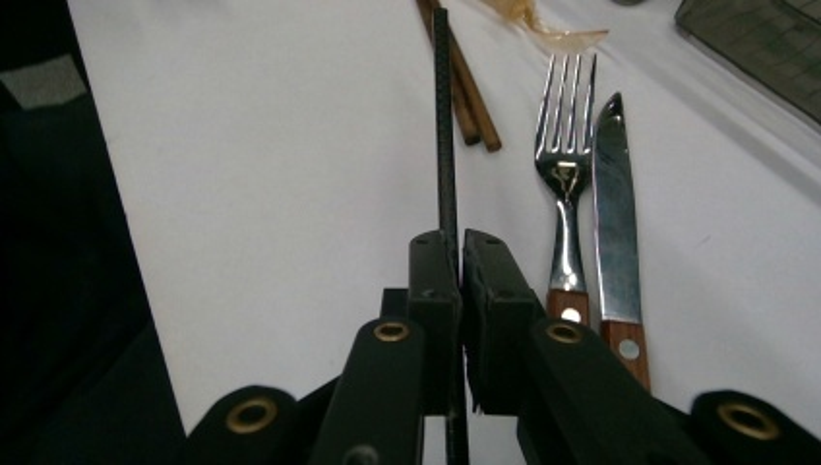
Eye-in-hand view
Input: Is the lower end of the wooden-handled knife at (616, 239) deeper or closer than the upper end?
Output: Closer
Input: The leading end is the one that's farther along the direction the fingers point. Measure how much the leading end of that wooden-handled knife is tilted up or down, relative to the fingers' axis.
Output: 43 degrees up
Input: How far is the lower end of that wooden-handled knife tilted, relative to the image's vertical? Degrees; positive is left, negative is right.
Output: -4
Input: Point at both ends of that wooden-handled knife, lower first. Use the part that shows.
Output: (625, 386) and (606, 96)
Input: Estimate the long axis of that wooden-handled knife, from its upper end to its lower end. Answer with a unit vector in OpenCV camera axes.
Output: (-0.18, 0.85, -0.49)
